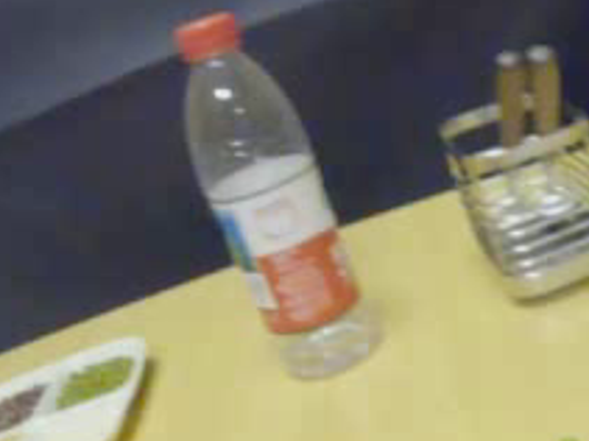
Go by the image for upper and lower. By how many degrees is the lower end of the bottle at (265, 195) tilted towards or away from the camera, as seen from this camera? away by 10 degrees
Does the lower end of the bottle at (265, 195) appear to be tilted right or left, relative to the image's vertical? right
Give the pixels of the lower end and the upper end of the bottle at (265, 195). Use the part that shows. (342, 369) and (200, 18)
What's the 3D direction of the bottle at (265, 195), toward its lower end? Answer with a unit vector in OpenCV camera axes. (0.34, 0.92, 0.20)
